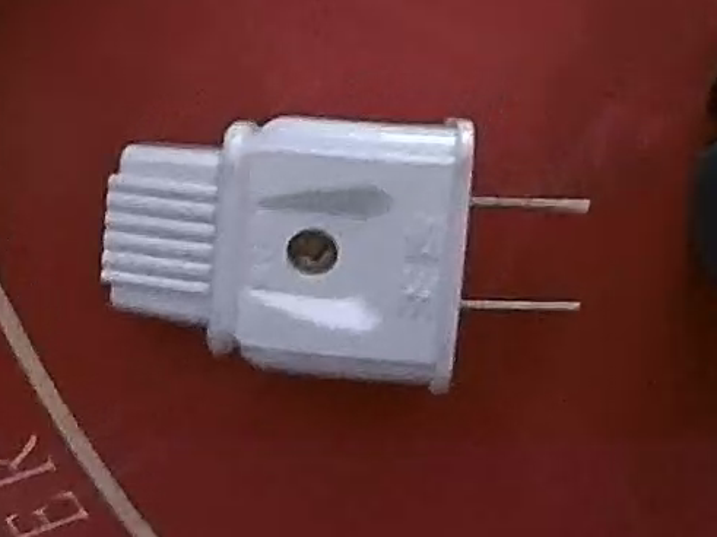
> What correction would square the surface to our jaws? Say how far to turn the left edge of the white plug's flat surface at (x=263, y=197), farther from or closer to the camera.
Turn it closer to the camera by 7°.
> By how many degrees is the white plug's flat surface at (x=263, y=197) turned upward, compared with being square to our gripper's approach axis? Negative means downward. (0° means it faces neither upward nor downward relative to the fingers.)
27
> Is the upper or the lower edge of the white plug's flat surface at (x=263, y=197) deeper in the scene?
Lower.
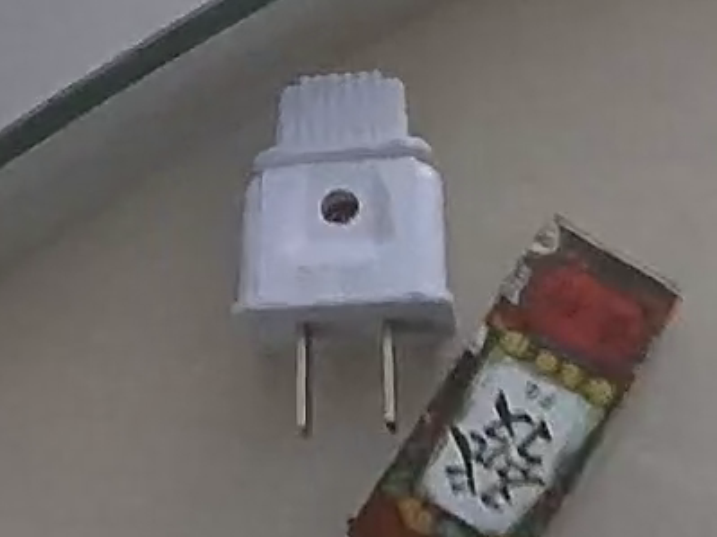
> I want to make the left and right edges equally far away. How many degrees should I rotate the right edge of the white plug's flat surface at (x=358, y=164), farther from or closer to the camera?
Turn it farther from the camera by 6°.
